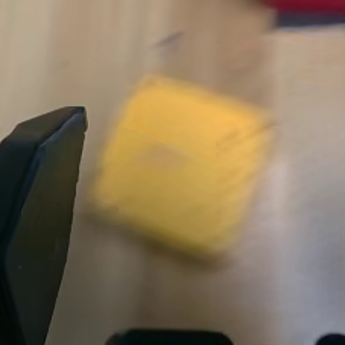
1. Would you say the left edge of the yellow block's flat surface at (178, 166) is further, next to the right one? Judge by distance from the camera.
yes
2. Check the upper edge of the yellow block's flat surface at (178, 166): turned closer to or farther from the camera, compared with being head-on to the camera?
farther from the camera
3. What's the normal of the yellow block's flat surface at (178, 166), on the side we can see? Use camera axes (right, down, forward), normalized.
(-0.17, -0.26, -0.95)
